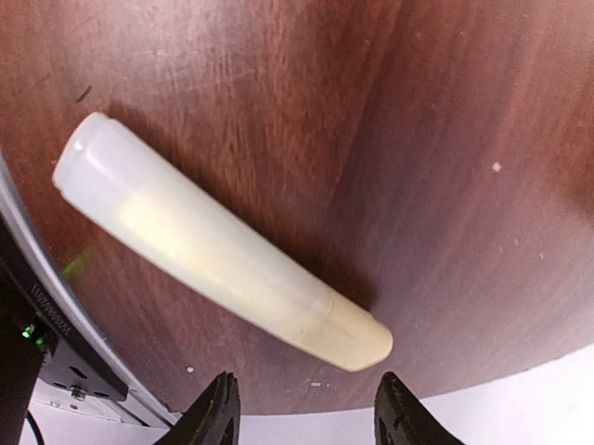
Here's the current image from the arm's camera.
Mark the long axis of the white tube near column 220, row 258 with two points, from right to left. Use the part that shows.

column 385, row 359 and column 67, row 140

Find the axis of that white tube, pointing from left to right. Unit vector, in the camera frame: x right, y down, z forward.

x=0.68, y=0.57, z=0.47

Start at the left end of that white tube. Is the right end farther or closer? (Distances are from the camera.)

Farther.

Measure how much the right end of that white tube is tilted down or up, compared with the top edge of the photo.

Down by 35°.

